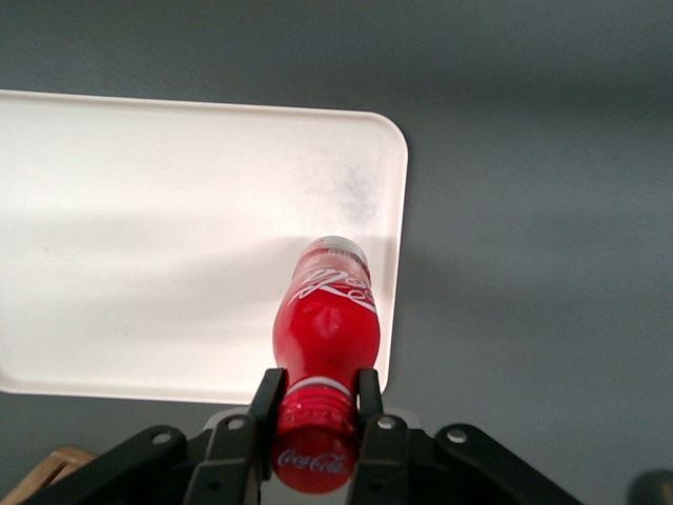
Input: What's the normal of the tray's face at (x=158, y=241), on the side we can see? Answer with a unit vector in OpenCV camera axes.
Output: [0.01, 0.24, -0.97]
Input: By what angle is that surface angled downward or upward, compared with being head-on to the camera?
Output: 13° down
